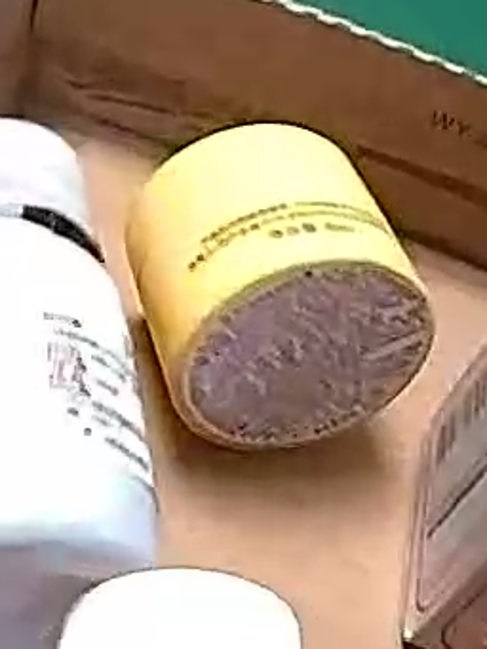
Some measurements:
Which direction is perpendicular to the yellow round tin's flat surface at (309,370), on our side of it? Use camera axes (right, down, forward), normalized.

(0.28, 0.65, -0.71)

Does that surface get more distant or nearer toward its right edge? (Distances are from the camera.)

More distant.

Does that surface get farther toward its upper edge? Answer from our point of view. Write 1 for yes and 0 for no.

0

